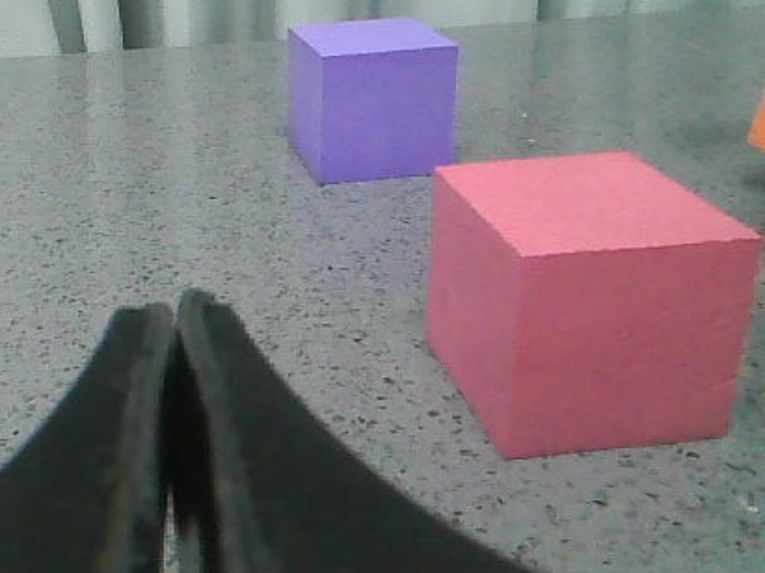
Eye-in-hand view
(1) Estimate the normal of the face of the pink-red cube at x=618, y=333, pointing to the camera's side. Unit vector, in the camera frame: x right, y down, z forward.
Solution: x=0.26, y=0.48, z=-0.84
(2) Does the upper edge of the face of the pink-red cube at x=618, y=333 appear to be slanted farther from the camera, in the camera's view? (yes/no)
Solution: no
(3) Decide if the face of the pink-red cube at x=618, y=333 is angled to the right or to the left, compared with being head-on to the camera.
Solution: right
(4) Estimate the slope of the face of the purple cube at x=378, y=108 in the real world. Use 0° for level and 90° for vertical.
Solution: 89 degrees
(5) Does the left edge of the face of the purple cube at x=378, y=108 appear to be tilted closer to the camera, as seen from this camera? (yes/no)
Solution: yes
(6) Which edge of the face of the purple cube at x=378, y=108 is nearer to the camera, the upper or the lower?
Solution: upper
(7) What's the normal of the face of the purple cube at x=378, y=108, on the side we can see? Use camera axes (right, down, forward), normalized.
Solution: x=0.32, y=0.49, z=-0.81
